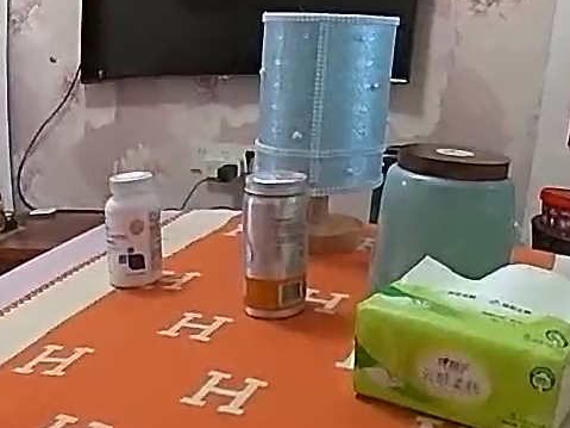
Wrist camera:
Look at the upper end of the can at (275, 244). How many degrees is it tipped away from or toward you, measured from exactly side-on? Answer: 12 degrees toward
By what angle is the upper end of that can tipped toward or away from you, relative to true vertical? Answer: 4 degrees away
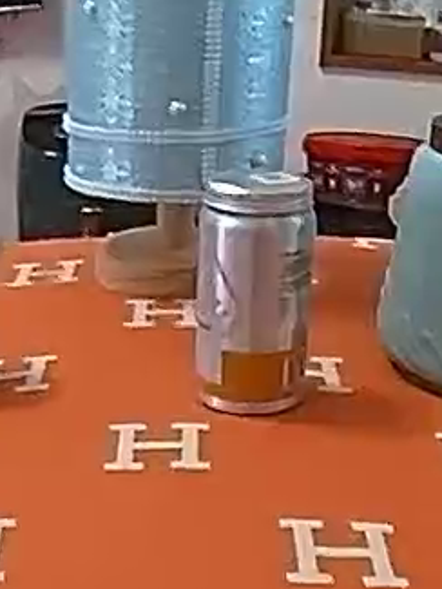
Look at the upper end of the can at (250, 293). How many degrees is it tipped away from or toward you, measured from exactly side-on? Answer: 14 degrees toward
